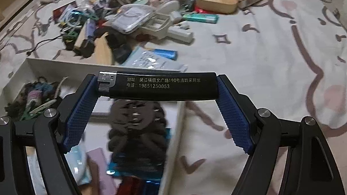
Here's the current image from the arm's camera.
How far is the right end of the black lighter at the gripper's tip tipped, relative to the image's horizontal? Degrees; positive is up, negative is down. -1
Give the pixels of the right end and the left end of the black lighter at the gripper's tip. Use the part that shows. (218, 86) and (97, 84)
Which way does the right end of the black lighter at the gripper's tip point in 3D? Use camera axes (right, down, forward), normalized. [1.00, 0.01, 0.09]
